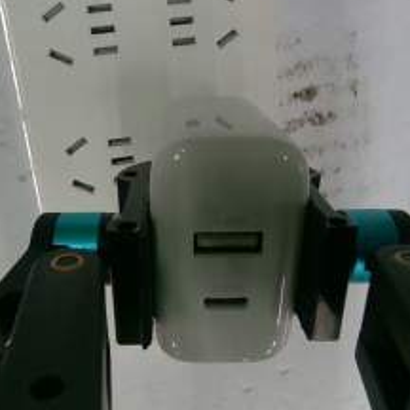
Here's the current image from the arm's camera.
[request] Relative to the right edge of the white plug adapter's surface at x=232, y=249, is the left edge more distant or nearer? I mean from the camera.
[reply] Nearer
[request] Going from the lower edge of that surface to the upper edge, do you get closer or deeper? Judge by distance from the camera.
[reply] Closer
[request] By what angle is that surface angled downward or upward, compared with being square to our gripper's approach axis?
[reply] 2 degrees down
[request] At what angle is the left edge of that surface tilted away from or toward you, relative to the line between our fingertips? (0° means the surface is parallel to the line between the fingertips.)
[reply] 1 degree toward
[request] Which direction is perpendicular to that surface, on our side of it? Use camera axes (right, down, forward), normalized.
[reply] [0.10, 0.34, -0.94]
